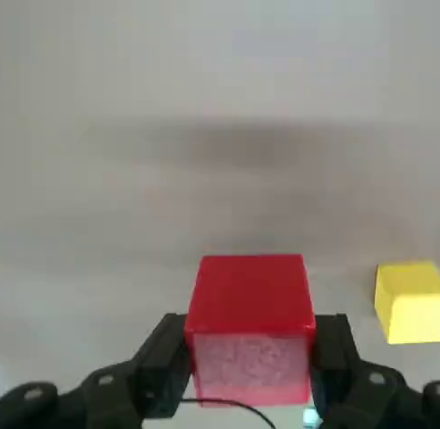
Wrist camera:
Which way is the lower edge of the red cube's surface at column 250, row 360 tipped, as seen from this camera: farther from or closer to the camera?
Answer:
Farther from the camera.
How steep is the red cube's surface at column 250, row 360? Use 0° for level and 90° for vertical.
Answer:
3 degrees.
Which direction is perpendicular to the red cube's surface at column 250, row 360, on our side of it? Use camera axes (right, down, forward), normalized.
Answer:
x=-0.16, y=0.40, z=-0.90
